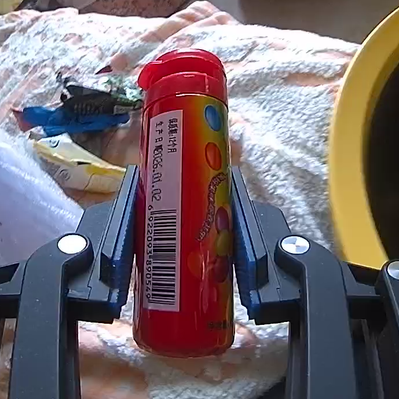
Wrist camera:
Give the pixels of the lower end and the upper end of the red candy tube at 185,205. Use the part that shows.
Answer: 186,357 and 185,50
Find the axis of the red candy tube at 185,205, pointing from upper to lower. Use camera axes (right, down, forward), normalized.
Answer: x=0.02, y=0.98, z=-0.19
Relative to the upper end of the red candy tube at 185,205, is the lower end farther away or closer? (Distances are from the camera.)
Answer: Closer
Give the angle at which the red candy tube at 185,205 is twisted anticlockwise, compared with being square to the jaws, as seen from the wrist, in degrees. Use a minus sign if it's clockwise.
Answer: 0
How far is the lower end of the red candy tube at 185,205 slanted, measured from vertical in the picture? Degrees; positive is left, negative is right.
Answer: 0
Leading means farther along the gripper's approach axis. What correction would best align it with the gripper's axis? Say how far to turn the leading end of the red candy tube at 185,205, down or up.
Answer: Turn it 47 degrees down
